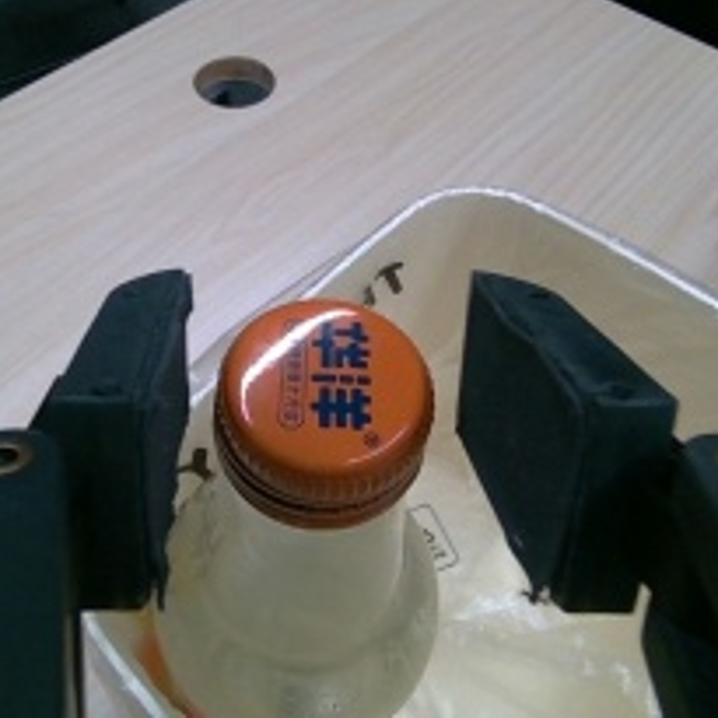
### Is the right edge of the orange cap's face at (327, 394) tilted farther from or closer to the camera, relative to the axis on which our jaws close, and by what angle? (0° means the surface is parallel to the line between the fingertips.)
Farther from the camera by 1 deg.

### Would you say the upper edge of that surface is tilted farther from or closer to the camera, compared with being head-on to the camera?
Farther from the camera.

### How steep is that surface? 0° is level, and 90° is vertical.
2 deg.

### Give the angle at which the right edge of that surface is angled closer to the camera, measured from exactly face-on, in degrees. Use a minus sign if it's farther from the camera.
-6

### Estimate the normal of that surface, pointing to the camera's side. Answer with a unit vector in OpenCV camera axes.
(0.12, -0.56, -0.82)

